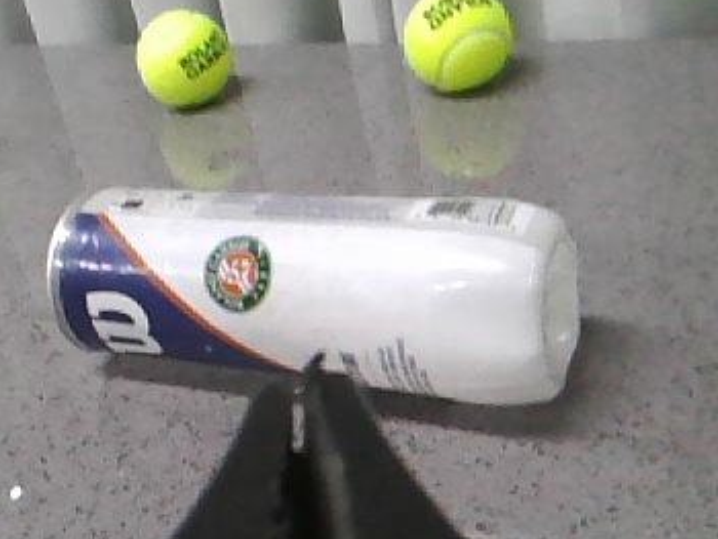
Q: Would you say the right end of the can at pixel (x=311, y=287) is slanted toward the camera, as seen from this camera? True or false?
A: True.
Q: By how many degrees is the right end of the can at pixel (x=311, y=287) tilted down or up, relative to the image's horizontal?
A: Down by 6°.
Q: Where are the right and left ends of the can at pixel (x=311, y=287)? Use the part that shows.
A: (x=580, y=315) and (x=47, y=259)
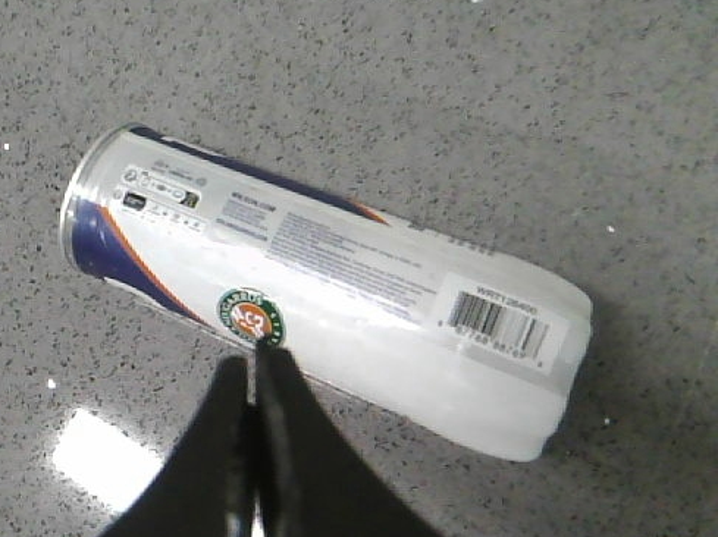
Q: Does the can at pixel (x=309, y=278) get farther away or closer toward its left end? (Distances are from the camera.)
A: Farther away.
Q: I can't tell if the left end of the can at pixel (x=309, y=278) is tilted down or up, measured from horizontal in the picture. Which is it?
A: Up.
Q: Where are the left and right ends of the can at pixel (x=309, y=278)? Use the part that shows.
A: (x=74, y=173) and (x=570, y=395)
